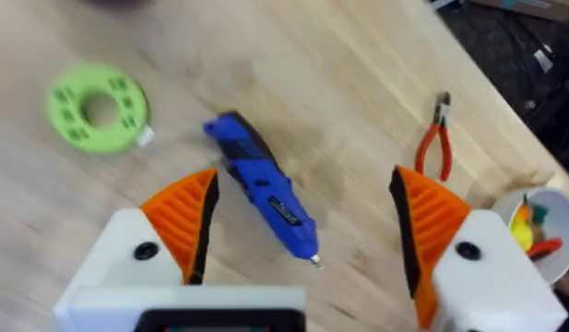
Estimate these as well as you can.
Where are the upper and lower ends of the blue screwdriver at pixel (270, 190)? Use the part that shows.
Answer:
(221, 113) and (319, 269)
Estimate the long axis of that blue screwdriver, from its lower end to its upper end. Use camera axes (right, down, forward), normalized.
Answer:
[-0.51, -0.84, -0.19]
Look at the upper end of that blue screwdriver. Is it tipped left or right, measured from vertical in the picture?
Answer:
left
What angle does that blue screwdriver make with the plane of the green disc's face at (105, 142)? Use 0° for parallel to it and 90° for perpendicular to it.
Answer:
3 degrees
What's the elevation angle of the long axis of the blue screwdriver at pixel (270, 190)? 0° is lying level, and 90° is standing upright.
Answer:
3 degrees
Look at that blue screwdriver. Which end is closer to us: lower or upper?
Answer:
the upper end
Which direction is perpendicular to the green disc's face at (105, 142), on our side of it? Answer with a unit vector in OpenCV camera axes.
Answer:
[0.27, 0.11, -0.96]
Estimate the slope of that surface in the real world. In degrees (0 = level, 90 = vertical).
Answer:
1 degree
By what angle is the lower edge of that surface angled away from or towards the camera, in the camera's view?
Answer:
3 degrees away from the camera
